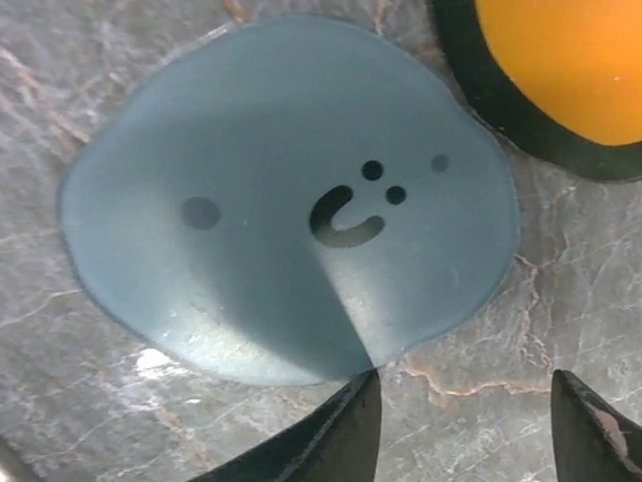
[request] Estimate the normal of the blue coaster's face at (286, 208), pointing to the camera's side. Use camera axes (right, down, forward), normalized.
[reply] x=0.10, y=0.53, z=-0.84
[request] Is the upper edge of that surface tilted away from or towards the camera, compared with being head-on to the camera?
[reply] Towards
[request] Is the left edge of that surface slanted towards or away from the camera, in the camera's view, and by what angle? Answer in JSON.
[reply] {"direction": "towards", "degrees": 3}
